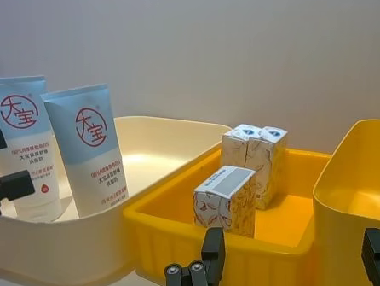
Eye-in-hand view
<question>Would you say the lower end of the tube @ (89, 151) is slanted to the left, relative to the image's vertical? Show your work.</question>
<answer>Ends: lower (106, 210); upper (70, 87)
Result: No</answer>
